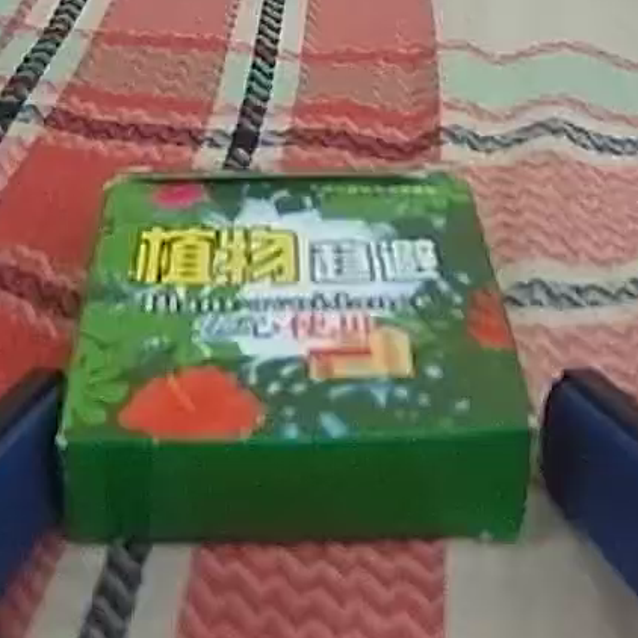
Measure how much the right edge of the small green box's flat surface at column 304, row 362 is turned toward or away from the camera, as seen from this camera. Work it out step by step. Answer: Normal (right, down, forward): x=0.01, y=-0.76, z=-0.65
Result: 0 degrees
